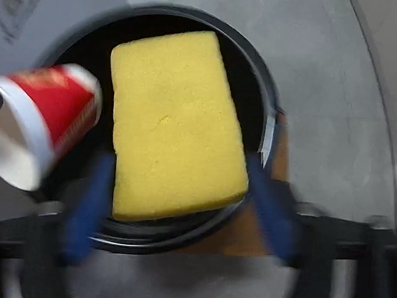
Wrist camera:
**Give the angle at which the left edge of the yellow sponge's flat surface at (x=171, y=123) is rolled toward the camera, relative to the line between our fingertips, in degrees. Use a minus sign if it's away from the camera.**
-3

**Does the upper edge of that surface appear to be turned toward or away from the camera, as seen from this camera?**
Away from the camera.

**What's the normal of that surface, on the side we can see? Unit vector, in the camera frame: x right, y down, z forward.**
(0.01, -0.39, -0.92)

